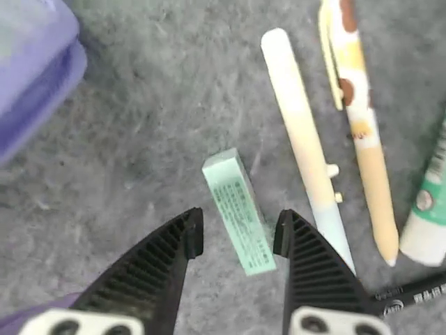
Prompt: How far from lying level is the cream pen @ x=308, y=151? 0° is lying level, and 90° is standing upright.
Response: 2°.

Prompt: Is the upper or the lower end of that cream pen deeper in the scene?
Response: Lower.

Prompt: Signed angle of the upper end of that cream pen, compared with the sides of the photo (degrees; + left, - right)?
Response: 17

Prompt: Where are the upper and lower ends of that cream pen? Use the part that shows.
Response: x=271, y=29 and x=345, y=274

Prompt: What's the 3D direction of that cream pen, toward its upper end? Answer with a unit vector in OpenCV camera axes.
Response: (-0.35, -0.91, -0.24)

